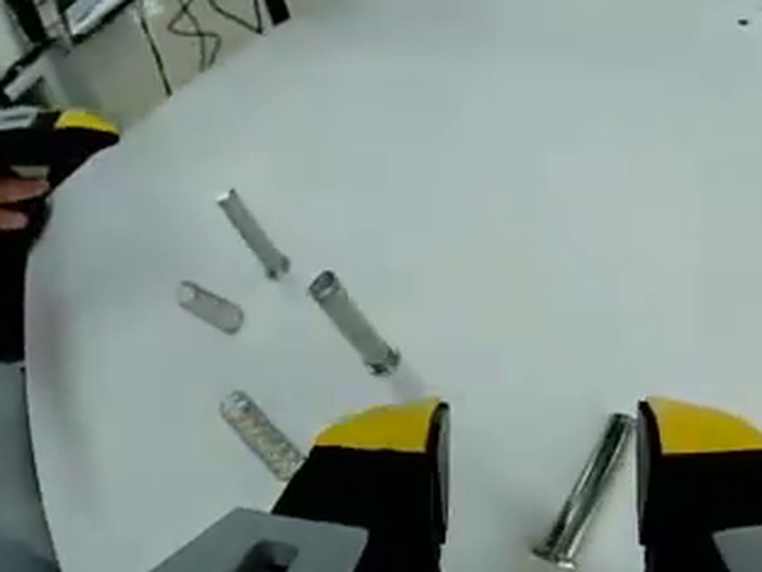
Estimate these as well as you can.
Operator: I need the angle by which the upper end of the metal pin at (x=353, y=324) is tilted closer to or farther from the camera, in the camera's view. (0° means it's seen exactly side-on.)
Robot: 47° closer
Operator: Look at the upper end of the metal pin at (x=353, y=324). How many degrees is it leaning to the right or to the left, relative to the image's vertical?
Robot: 40° left
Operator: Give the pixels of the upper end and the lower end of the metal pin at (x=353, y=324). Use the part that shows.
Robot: (x=315, y=277) and (x=393, y=371)
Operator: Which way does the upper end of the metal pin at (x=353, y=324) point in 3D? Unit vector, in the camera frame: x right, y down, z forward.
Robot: [-0.40, -0.58, -0.71]
